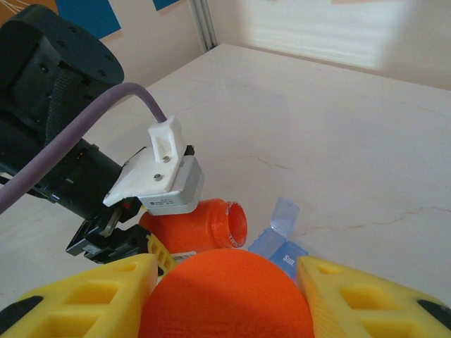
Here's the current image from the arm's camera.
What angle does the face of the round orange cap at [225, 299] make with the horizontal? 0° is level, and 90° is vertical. 15°
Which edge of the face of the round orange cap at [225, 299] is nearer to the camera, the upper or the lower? the lower edge
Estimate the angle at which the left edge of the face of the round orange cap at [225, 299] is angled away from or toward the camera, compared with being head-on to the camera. 1° toward the camera
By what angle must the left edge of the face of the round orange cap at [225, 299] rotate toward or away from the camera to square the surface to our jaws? turn it 1° away from the camera
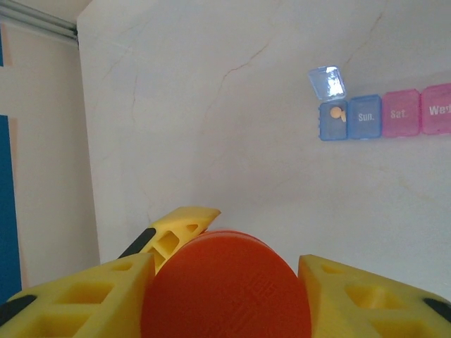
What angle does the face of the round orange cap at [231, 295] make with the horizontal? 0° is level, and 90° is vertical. 38°
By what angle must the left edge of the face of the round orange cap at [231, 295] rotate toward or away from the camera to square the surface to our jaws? turn it 1° toward the camera
